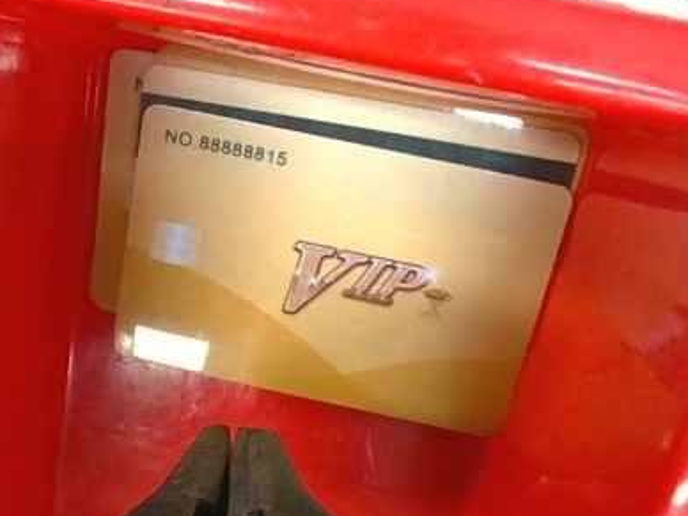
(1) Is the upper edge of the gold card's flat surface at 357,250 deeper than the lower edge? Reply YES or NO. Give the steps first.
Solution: Normal (right, down, forward): (-0.03, 0.23, -0.97)
Result: NO
